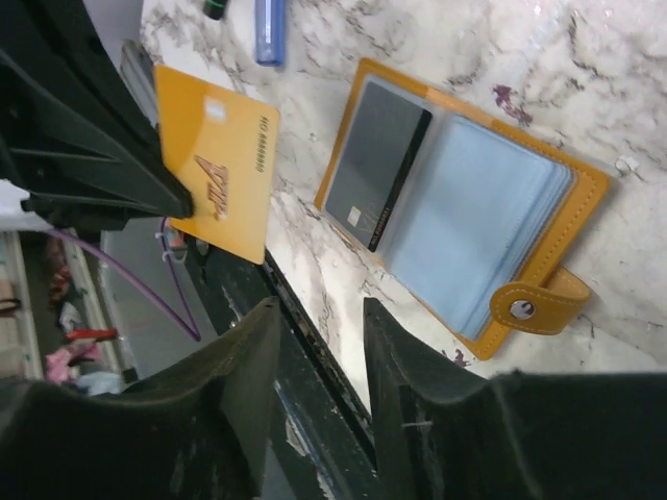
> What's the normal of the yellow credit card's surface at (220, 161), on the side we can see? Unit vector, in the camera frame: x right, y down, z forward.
(-0.34, 0.62, -0.70)
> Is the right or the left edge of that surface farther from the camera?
left
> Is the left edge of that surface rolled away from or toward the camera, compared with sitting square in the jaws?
away
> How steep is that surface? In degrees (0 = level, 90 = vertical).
39 deg
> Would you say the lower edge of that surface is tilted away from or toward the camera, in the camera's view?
away
